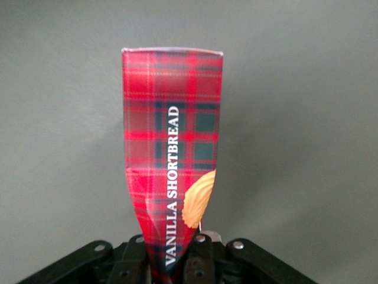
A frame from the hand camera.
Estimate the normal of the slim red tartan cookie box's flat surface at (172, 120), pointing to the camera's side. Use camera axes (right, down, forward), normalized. (0.05, 0.21, -0.98)
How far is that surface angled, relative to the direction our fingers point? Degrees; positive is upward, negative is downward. -3
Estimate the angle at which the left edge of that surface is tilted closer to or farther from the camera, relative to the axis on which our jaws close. 3° closer
